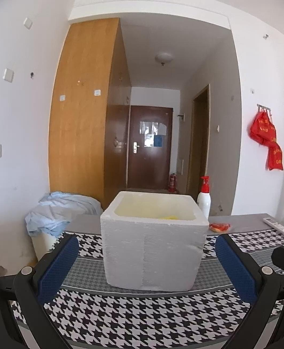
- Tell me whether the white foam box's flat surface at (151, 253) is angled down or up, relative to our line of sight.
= down
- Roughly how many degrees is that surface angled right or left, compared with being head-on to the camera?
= left by 1°
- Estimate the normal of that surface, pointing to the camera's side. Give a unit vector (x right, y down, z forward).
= [-0.07, 0.15, -0.99]
